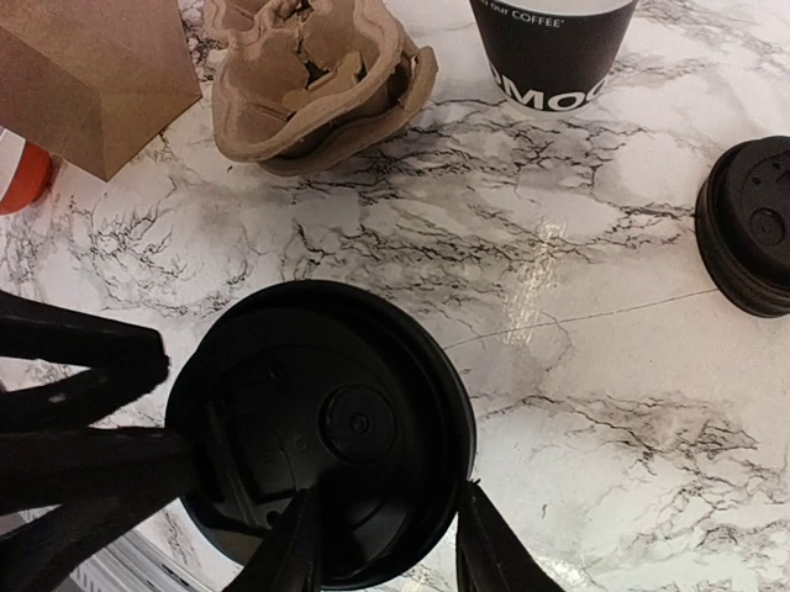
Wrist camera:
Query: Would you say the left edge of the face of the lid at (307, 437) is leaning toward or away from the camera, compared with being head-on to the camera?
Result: away
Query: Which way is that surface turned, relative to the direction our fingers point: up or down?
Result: up
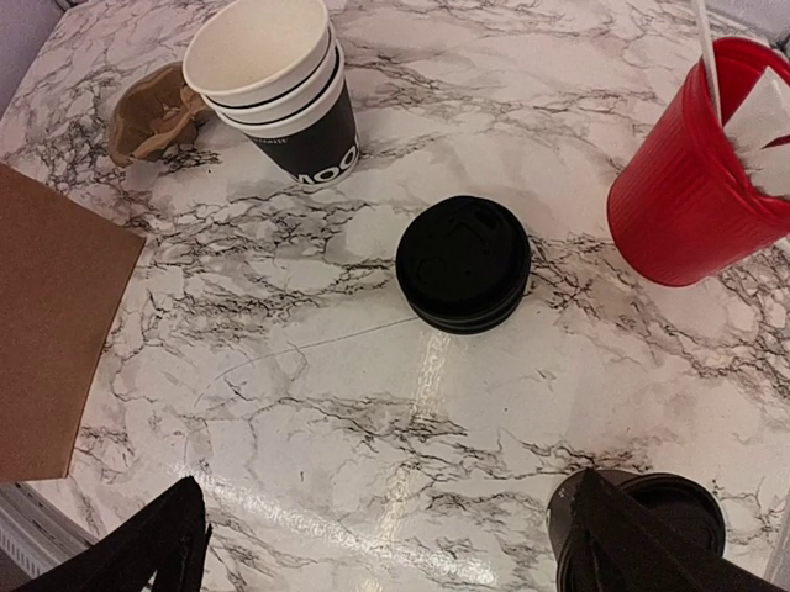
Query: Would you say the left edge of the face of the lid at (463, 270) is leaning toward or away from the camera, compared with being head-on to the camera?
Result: away
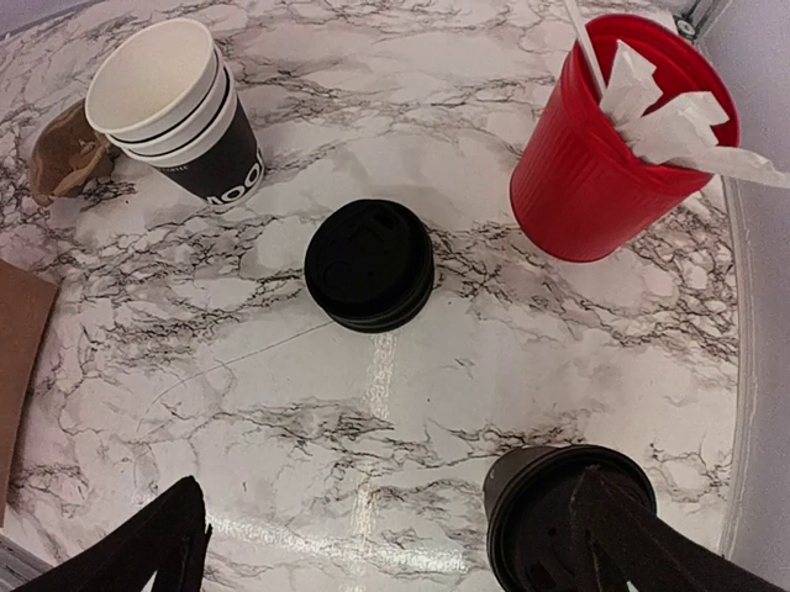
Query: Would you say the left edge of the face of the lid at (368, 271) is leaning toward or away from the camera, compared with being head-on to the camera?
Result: away
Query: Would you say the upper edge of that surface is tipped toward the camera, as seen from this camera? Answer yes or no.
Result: no
